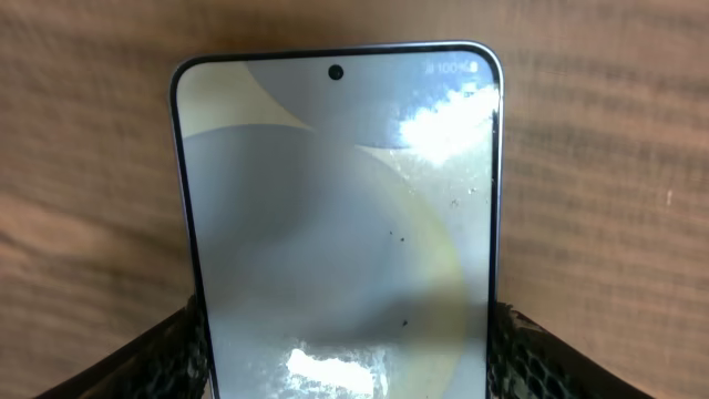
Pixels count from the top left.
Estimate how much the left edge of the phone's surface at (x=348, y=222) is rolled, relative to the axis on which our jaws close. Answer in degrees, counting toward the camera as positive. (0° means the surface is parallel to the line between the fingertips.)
2

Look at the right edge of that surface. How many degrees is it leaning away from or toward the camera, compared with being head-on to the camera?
1 degree away

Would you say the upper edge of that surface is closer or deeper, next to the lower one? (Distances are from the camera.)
closer

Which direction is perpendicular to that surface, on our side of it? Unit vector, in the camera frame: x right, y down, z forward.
[0.04, 0.18, -0.98]

